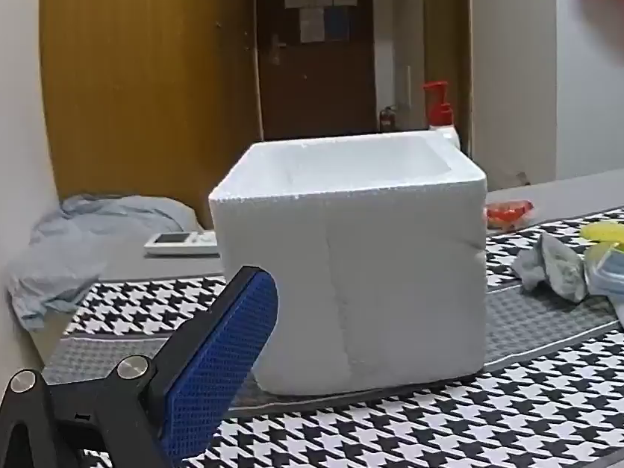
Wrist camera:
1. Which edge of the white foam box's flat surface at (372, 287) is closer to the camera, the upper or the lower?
Upper.
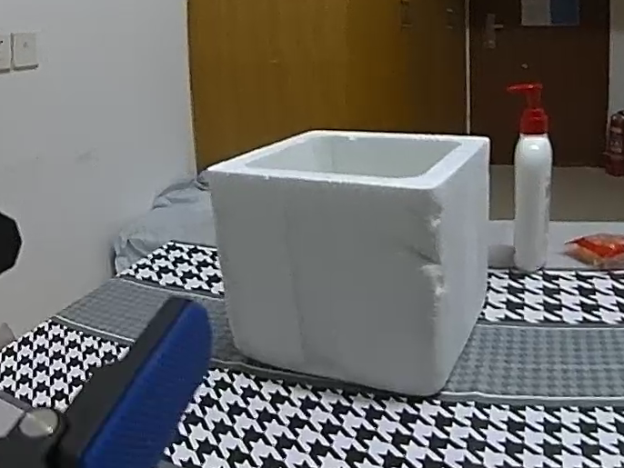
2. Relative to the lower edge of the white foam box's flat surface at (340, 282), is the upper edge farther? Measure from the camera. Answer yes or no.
No.
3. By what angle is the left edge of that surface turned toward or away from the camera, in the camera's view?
27 degrees away.
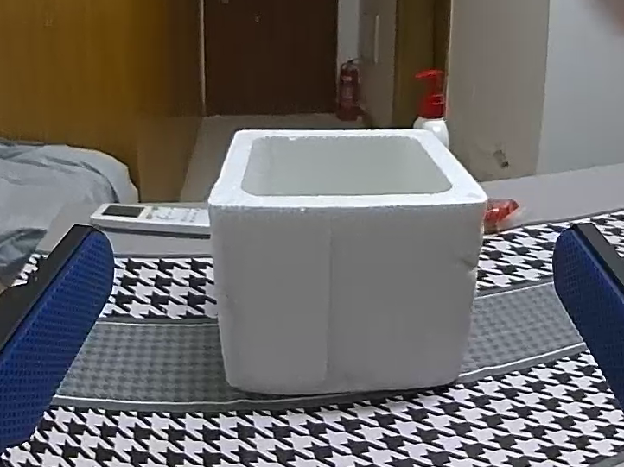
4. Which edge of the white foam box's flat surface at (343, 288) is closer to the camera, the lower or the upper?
Upper.
